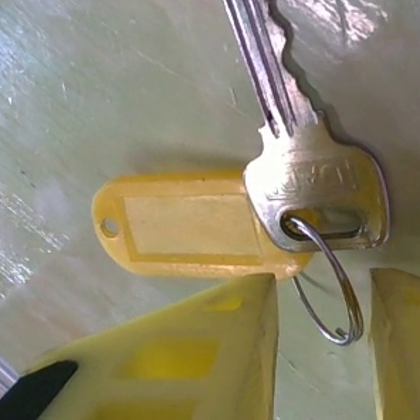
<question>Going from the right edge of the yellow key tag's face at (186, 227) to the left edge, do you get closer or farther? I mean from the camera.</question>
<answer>Farther</answer>
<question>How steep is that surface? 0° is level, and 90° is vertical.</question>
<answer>7°</answer>
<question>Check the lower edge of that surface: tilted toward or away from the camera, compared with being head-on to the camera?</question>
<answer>Away</answer>
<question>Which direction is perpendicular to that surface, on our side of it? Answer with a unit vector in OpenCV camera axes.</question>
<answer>x=-0.50, y=0.54, z=-0.68</answer>
